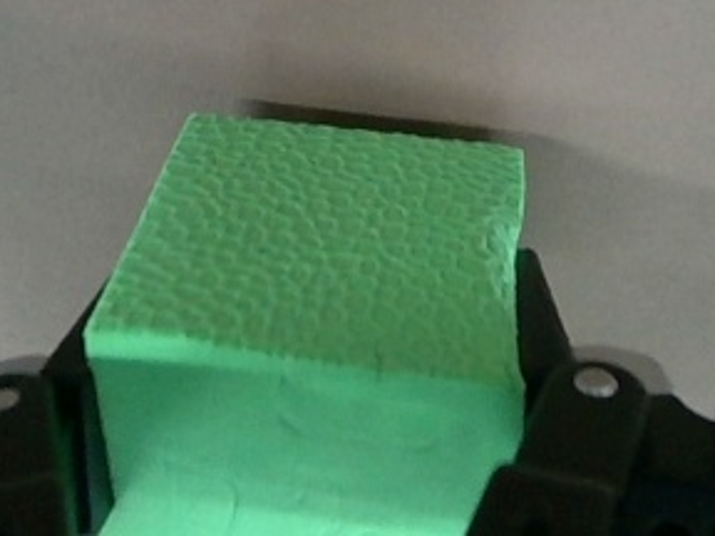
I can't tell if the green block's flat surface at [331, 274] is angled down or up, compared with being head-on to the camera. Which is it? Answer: up
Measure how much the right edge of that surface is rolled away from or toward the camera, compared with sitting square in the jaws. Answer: away by 6 degrees
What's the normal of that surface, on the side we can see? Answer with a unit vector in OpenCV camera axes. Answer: x=0.07, y=-0.77, z=-0.64
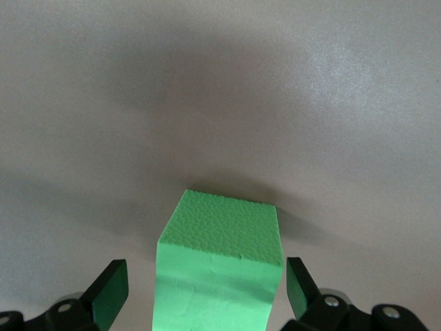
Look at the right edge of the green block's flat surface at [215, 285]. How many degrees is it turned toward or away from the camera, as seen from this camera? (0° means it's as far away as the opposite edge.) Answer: toward by 8 degrees
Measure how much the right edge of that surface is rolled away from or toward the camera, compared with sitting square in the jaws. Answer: toward by 5 degrees
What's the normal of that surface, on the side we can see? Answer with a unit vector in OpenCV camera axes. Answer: x=-0.09, y=0.28, z=-0.96
